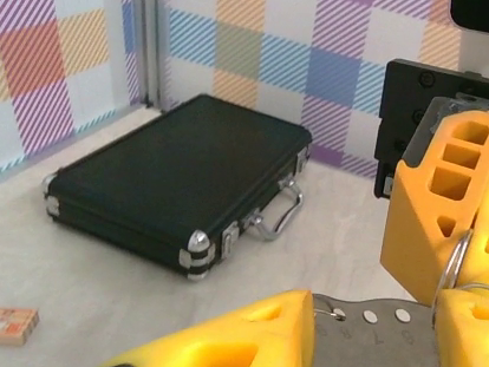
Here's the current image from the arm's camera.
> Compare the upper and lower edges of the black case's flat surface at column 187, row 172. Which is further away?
The upper edge
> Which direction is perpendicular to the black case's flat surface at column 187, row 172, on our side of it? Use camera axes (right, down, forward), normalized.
(0.06, -0.81, -0.59)
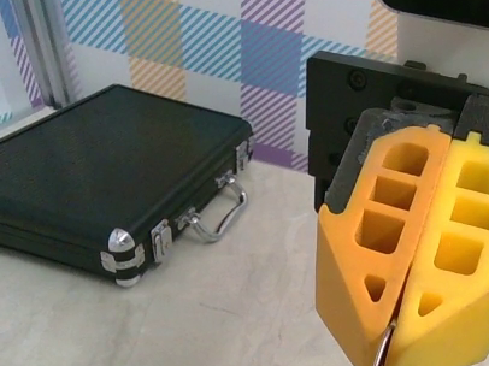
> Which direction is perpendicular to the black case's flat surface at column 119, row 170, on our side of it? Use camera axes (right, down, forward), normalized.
(0.04, -0.85, -0.52)
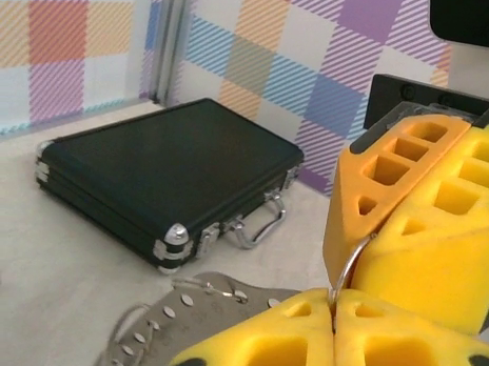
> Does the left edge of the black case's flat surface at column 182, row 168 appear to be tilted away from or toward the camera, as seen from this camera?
Toward the camera
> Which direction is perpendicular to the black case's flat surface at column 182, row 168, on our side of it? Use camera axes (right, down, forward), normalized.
(0.25, -0.80, -0.55)
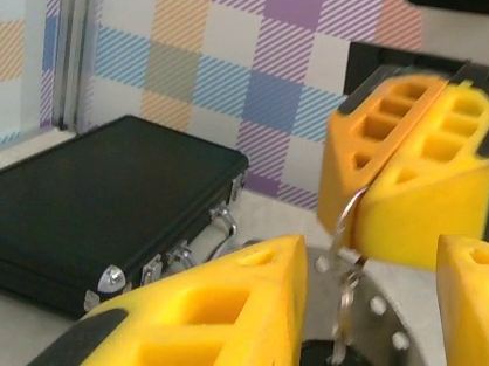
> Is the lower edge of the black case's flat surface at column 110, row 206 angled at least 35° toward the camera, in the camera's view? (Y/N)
Y
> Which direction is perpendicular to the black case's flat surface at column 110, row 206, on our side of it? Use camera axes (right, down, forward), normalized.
(0.17, -0.85, -0.50)
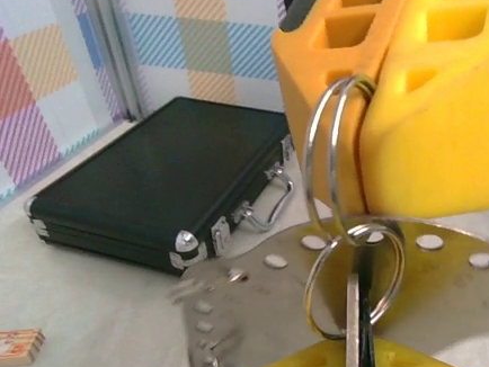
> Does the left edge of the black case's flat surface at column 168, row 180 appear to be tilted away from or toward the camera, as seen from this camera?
Away from the camera
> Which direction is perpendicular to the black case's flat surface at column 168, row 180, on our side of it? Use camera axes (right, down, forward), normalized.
(-0.10, -0.81, -0.57)
